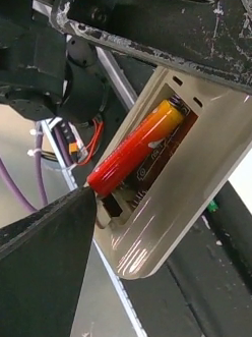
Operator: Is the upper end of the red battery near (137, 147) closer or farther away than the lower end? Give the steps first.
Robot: Ends: upper (178, 105); lower (95, 191)
Axis, lower to upper (right, down, forward): x=0.66, y=-0.69, z=-0.32
Result: Closer.
